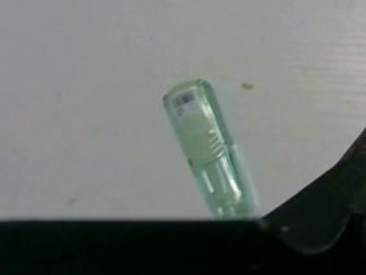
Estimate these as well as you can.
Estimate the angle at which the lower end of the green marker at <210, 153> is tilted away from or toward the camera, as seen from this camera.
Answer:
3° toward
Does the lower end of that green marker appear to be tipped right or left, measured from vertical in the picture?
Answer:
right
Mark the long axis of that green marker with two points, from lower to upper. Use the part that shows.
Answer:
<239, 223> and <181, 83>
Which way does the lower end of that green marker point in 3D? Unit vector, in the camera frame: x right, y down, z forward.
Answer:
[0.37, 0.92, -0.09]
